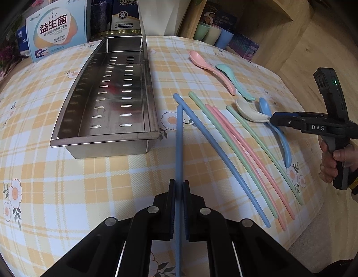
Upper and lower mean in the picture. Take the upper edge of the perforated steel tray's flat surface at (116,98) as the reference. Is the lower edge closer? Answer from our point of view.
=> Yes.
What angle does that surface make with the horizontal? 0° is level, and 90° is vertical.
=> 0°.
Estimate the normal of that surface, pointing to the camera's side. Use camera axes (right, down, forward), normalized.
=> [0.25, -0.54, -0.81]
